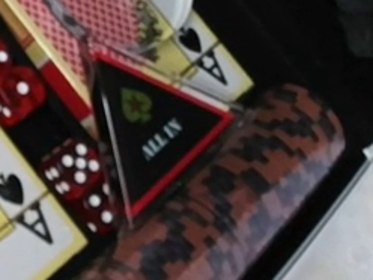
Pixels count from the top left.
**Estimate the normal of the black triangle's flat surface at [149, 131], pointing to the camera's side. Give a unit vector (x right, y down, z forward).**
[0.49, -0.28, -0.83]

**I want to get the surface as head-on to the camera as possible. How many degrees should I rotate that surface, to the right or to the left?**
Turn it 28 degrees left

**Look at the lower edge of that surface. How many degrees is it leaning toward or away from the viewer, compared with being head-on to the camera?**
19 degrees toward

